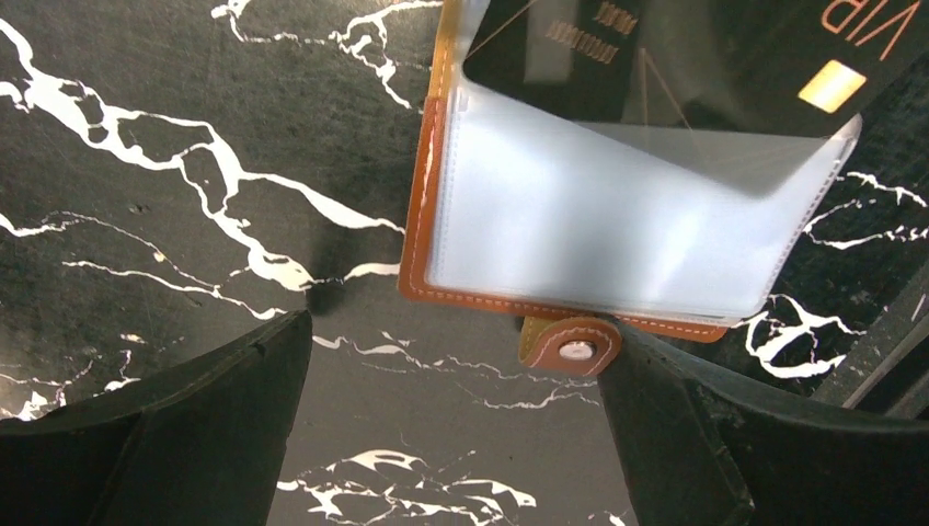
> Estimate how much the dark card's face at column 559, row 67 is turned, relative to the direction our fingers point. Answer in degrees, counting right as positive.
-5
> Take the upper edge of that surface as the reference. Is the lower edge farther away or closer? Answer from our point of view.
farther away
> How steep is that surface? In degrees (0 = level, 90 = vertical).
7 degrees
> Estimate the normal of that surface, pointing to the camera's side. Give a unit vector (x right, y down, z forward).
[-0.07, 0.55, -0.83]
